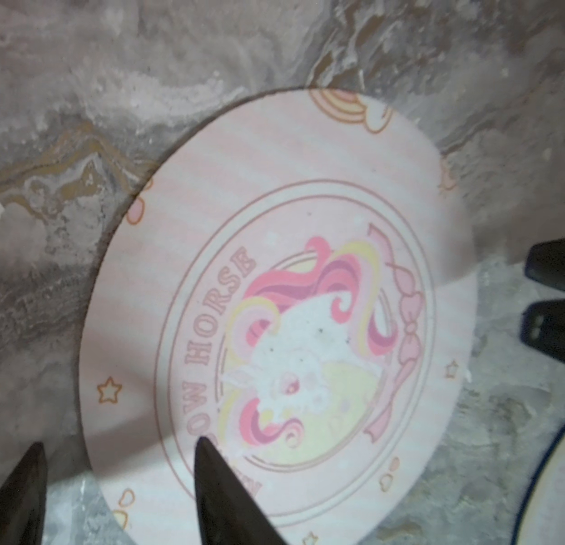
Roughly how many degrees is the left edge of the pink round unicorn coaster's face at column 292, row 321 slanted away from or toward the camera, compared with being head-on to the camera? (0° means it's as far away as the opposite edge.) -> 44° toward
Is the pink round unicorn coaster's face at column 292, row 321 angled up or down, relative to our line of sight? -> Down
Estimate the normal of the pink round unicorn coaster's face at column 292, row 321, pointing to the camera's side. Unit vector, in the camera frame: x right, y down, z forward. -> (0.66, 0.14, -0.74)
